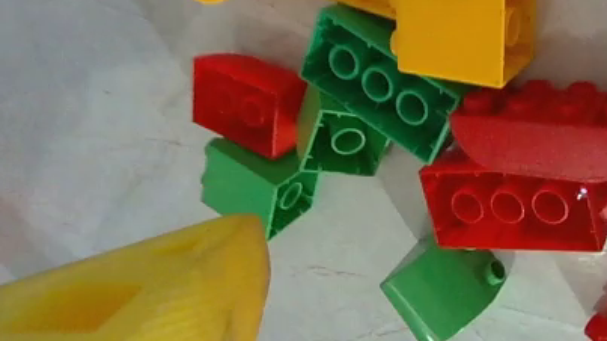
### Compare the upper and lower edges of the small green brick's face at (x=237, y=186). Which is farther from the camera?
The lower edge

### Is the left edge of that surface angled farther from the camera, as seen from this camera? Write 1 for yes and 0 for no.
1

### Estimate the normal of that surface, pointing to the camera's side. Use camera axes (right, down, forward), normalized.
[-0.64, 0.40, -0.66]

